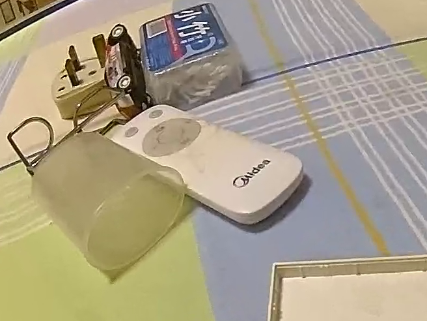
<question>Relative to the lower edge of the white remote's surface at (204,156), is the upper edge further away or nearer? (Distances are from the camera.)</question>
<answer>Further away.</answer>
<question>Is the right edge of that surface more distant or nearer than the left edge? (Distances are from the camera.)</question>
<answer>Nearer.</answer>
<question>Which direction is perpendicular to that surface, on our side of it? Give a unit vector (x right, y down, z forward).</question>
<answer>[-0.26, -0.74, -0.62]</answer>
